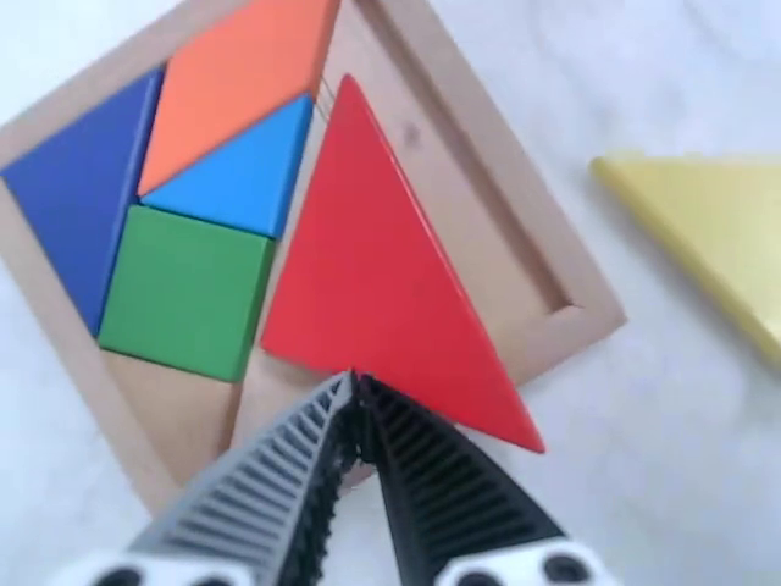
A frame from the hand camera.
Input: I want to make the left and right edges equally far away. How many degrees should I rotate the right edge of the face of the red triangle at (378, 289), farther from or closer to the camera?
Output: turn it farther from the camera by 12 degrees
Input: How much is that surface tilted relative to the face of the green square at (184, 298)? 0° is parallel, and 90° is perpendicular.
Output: 6 degrees
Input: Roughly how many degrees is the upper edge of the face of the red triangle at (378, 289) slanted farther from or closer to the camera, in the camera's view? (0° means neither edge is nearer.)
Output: farther by 1 degree
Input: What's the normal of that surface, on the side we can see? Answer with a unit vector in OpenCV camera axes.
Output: x=-0.18, y=-0.01, z=-0.98
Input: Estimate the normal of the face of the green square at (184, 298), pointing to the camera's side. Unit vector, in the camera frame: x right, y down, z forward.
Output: x=-0.08, y=0.01, z=-1.00
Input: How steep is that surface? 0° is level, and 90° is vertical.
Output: 2 degrees
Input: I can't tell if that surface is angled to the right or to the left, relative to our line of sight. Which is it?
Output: left
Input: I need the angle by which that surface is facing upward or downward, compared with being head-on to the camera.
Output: down by 1 degree
